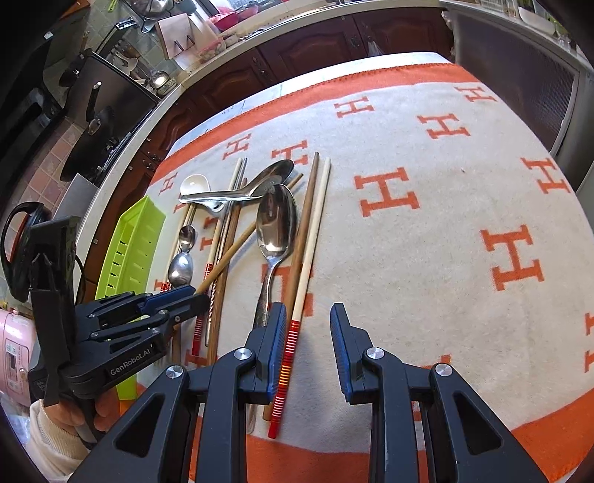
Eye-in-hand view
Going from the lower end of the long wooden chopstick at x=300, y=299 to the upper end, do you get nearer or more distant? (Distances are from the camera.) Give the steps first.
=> Ends: upper x=328, y=157; lower x=272, y=438
Axis, lower to upper (right, down, forward): x=0.20, y=-0.89, z=0.40
Result: more distant
